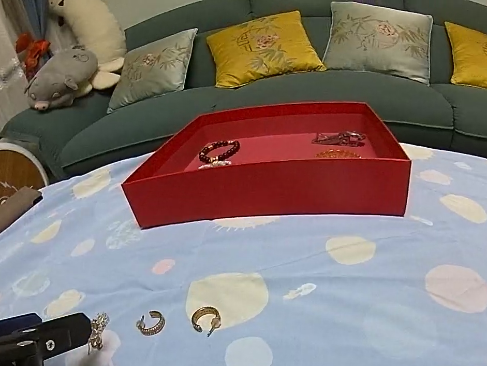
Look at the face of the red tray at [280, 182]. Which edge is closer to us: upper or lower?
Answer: the upper edge
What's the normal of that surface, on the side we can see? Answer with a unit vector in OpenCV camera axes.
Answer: x=-0.18, y=0.45, z=-0.87
